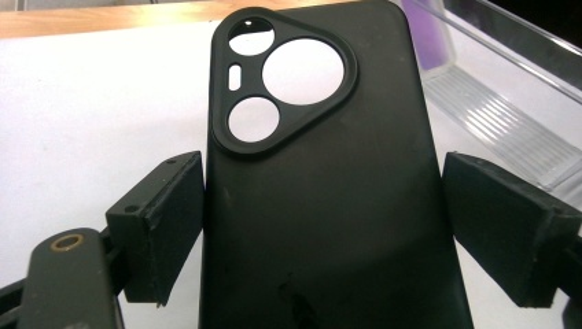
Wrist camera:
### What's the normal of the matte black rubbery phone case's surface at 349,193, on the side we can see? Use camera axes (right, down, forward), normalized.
(-0.03, -0.35, -0.94)

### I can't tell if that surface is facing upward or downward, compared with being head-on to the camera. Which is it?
up

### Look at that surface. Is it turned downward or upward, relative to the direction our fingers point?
up

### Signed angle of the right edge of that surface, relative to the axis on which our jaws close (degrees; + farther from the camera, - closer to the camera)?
-1

